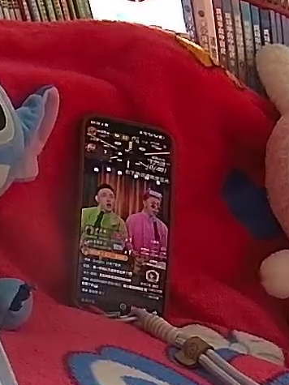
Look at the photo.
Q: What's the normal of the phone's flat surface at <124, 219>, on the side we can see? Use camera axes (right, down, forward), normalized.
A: [0.30, -0.24, -0.92]
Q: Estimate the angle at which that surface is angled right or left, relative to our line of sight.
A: right by 16 degrees
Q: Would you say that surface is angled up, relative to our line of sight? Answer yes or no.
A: yes
